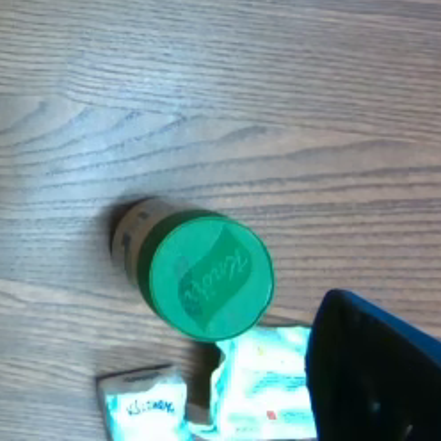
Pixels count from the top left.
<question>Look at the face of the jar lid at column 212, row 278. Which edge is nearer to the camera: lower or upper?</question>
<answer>The upper edge.</answer>
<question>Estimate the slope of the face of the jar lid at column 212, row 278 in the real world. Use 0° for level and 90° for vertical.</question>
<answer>1 deg.</answer>
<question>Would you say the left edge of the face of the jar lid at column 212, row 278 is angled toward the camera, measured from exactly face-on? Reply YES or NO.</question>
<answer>YES</answer>
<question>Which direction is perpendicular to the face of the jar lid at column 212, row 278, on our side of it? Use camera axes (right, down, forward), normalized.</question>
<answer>x=0.37, y=0.14, z=-0.92</answer>
